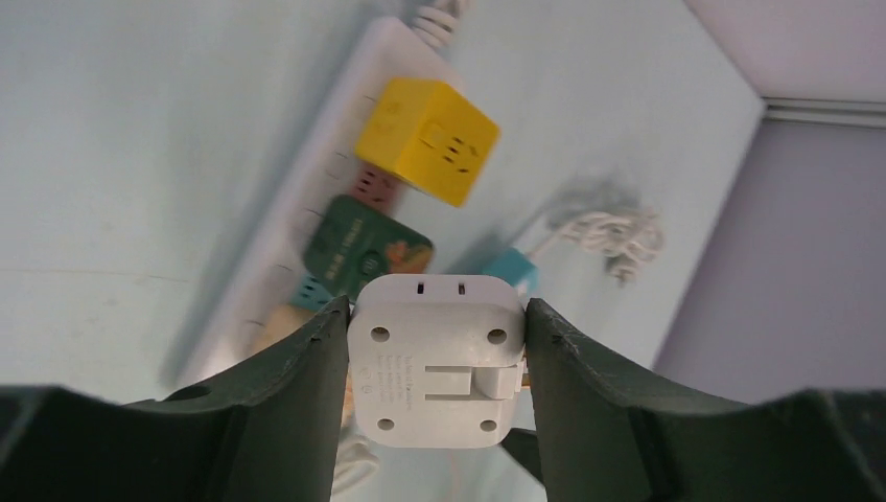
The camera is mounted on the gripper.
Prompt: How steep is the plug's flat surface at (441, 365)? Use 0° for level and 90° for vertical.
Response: 33 degrees

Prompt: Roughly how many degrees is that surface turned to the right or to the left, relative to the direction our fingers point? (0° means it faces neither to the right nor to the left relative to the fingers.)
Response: to the right by 2 degrees

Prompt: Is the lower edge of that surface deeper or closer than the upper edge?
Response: deeper

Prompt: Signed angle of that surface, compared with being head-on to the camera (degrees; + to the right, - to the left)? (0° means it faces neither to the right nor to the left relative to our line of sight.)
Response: 1

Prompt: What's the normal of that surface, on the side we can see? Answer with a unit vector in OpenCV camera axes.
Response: [0.02, 0.47, -0.88]

